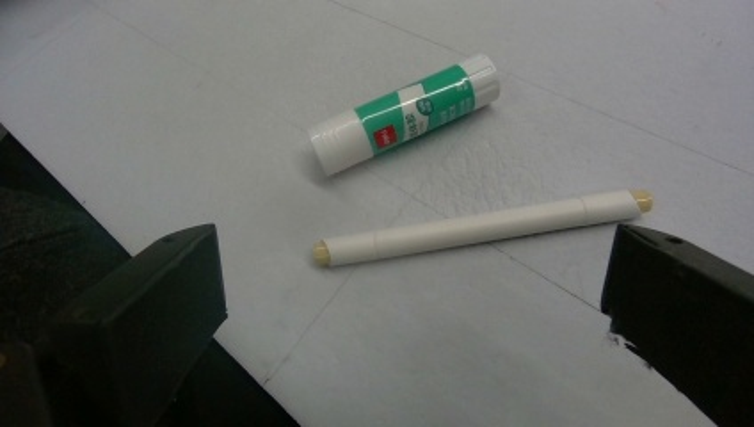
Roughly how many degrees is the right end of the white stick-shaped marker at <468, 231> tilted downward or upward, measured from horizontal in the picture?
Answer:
Up by 9 deg
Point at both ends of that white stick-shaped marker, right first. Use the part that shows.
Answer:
<653, 200> and <313, 257>
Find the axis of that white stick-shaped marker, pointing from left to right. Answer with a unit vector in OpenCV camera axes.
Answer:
x=0.98, y=-0.17, z=-0.09
